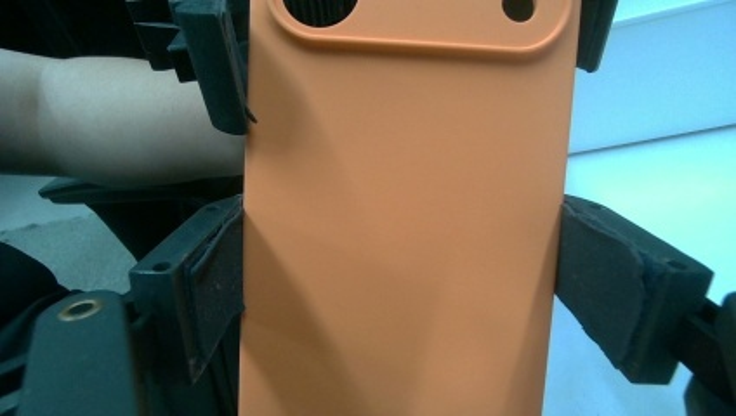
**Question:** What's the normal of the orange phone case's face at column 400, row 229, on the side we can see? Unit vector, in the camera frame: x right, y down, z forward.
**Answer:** (-0.01, 0.16, -0.99)

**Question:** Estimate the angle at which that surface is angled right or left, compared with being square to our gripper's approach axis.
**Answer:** Left by 1°.

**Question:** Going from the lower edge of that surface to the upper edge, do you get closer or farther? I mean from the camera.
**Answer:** Closer.

